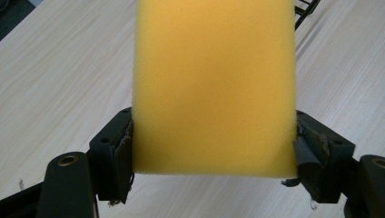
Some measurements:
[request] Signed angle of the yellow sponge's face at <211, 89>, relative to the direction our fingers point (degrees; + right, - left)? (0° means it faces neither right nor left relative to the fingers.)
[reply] -2
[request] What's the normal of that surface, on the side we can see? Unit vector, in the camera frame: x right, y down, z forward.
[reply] [-0.03, -0.06, -1.00]
